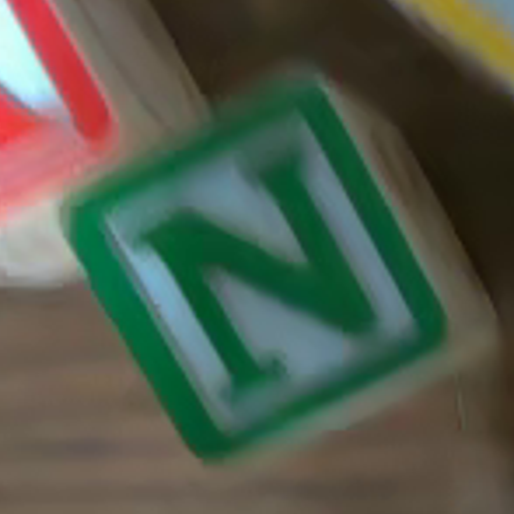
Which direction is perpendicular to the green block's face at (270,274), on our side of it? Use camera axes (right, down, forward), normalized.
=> [-0.32, -0.02, -0.95]
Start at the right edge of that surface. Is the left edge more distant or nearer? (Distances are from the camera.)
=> more distant
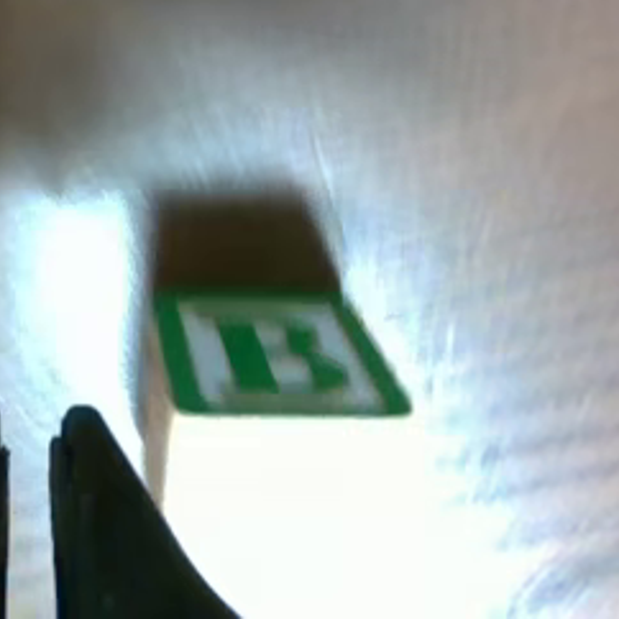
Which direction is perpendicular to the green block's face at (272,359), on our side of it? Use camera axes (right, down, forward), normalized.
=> [0.14, -0.85, -0.51]
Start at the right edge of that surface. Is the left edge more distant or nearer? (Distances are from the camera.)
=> nearer
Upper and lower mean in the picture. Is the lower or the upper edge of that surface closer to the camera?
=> lower
